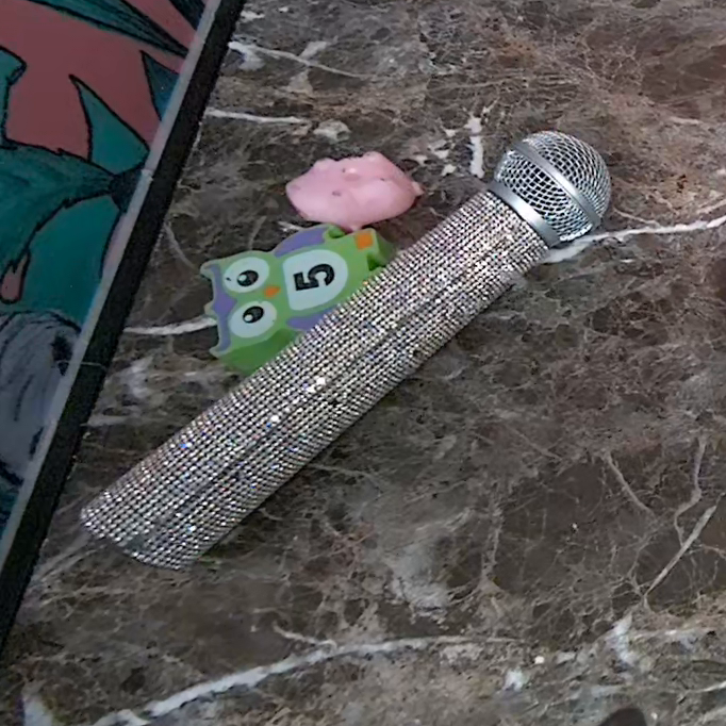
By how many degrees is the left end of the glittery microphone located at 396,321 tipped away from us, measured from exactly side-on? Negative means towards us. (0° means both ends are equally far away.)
4
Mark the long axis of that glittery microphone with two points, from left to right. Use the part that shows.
125,552 and 594,151
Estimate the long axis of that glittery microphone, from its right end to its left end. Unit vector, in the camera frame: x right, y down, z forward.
x=-0.68, y=0.73, z=0.11
